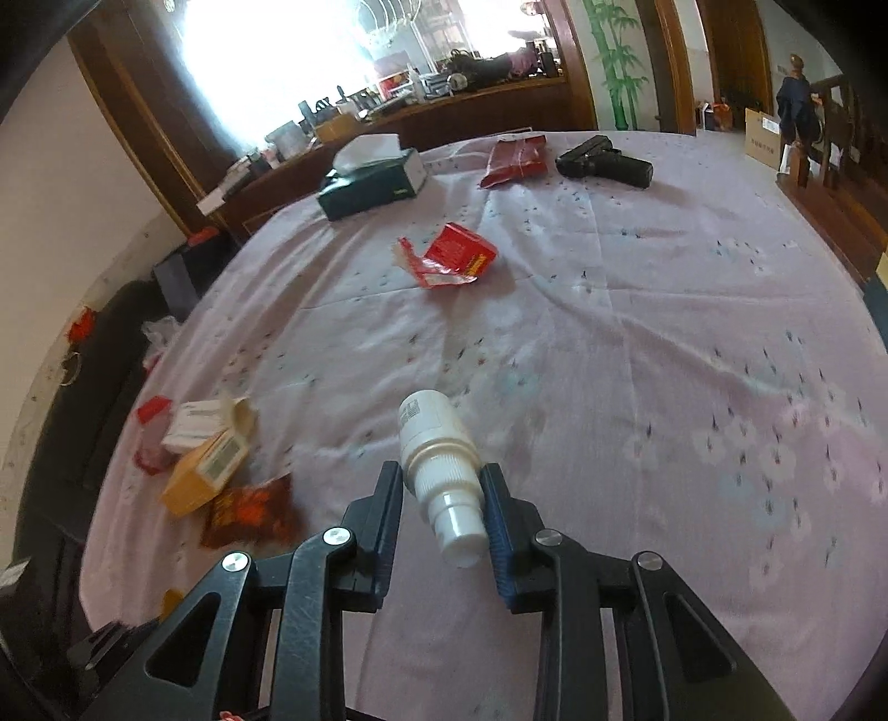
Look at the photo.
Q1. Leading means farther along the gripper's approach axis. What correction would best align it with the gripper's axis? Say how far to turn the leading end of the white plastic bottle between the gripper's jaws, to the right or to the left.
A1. turn it 10 degrees to the right

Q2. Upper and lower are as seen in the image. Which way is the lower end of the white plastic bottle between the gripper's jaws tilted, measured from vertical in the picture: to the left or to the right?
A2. to the right

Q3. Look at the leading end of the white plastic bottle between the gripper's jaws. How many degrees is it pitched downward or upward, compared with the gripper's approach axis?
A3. 20 degrees upward

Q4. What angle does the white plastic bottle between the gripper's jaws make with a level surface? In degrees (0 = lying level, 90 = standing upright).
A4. 14 degrees

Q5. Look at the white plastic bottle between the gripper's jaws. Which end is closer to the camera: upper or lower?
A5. the lower end

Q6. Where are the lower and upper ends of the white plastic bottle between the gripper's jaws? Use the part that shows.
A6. (467, 566) and (425, 389)

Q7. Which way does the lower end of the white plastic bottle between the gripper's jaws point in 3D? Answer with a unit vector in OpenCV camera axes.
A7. [0.17, 0.51, -0.85]

